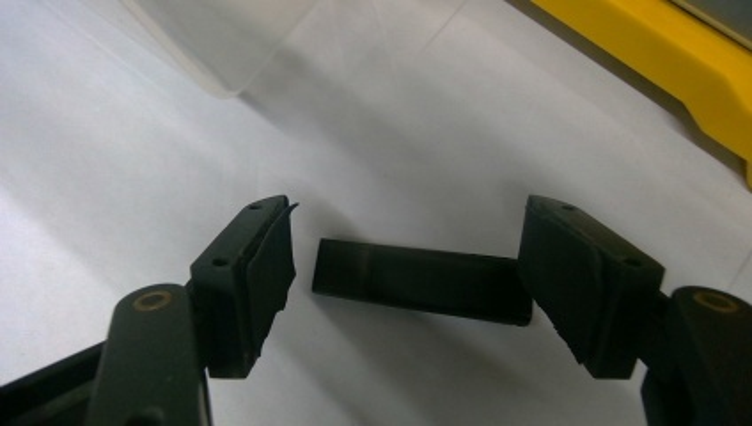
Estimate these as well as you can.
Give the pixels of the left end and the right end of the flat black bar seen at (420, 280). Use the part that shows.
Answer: (315, 268) and (533, 292)
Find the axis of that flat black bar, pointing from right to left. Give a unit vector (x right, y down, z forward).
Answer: [-0.99, -0.10, 0.09]
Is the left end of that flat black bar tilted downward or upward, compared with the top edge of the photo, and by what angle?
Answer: up by 6°
